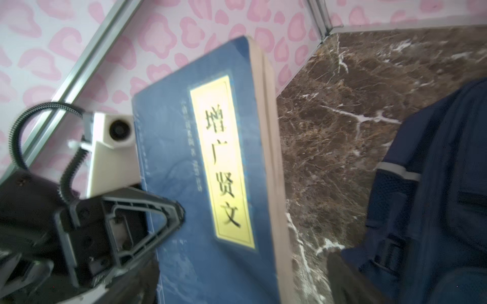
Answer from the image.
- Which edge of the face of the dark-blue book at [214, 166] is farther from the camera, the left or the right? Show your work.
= Normal (right, down, forward): x=-0.55, y=0.16, z=-0.82
Result: Left.
